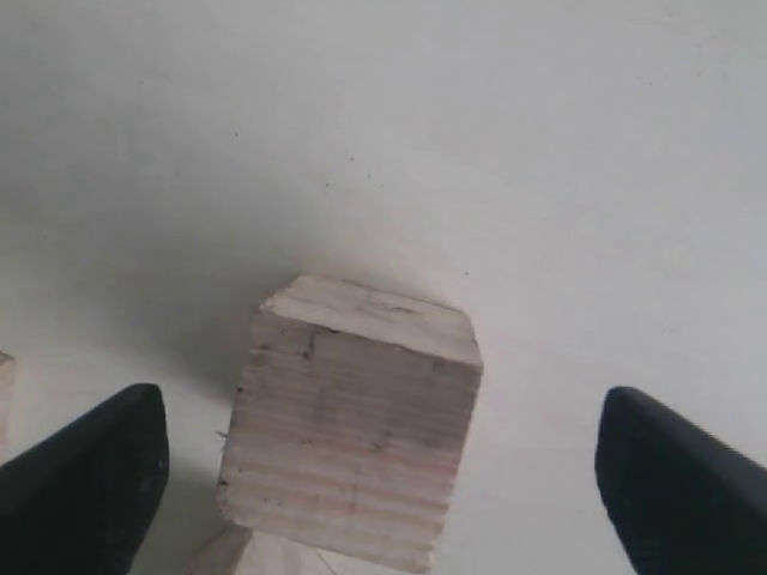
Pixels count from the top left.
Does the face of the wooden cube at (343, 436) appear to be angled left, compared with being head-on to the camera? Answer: Yes.
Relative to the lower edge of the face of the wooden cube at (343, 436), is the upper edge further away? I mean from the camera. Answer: No.
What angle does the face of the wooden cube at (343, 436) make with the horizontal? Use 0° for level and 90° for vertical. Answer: 1 deg.
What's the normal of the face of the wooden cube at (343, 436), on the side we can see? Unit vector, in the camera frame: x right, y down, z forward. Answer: x=-0.08, y=0.18, z=-0.98
